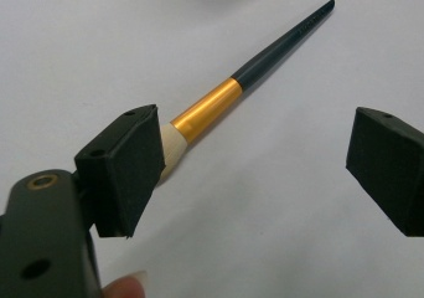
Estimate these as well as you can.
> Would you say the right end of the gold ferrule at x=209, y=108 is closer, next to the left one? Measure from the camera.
no
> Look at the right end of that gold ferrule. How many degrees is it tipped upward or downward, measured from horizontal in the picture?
upward by 40°
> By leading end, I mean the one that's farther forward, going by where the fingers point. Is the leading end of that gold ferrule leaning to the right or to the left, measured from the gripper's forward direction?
to the right
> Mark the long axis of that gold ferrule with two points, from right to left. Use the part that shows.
x=238, y=83 and x=179, y=132
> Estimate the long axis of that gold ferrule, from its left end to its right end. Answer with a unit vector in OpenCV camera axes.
(0.72, -0.65, 0.22)
